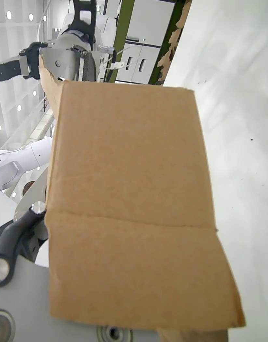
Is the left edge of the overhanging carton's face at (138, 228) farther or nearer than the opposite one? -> nearer
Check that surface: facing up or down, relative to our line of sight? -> up
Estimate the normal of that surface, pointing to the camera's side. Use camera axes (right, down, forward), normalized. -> x=0.35, y=-0.46, z=-0.82
